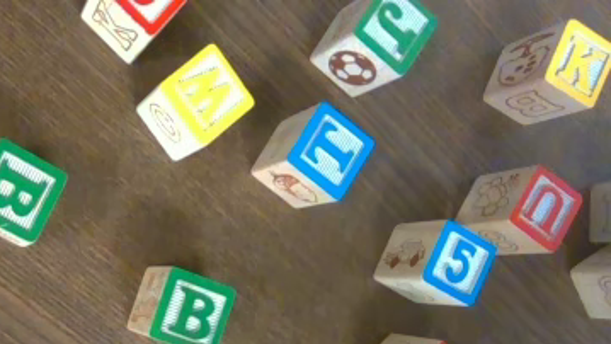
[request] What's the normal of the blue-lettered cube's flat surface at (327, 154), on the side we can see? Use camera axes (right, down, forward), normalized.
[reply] (0.55, -0.14, -0.83)
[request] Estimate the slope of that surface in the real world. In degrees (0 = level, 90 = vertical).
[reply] 1 degree
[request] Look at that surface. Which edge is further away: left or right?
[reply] the right edge
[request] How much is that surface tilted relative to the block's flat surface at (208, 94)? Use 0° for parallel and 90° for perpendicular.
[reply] 3 degrees
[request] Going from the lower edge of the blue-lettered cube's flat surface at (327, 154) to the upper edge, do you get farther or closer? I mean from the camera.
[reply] farther
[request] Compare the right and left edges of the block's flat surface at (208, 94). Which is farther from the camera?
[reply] the right edge
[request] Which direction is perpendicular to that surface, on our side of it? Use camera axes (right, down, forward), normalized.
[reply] (0.52, -0.11, -0.85)
